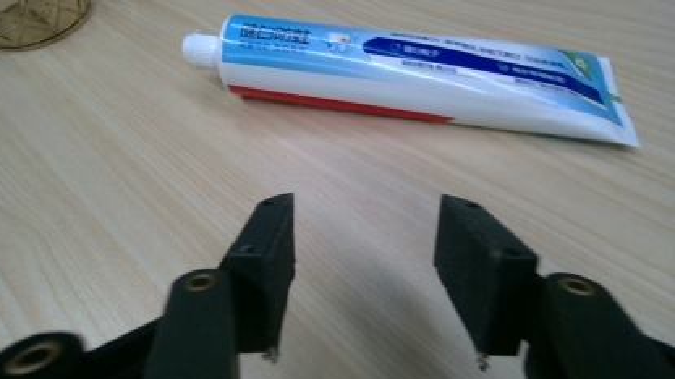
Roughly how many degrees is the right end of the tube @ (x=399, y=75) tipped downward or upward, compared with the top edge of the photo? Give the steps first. Ends: right (x=656, y=107); left (x=183, y=49)
Result: 7 degrees downward.
